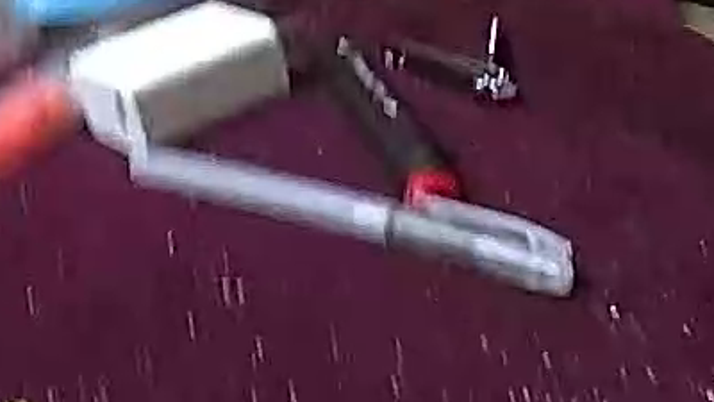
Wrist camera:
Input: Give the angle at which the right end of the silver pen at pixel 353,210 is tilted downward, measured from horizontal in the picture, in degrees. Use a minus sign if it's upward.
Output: 13
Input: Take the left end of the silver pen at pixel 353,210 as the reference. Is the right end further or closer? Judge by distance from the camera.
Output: Closer
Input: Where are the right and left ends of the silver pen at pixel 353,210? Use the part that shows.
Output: 578,268 and 125,166
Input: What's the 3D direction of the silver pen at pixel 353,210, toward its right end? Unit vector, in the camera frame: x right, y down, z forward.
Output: [0.79, 0.16, -0.59]
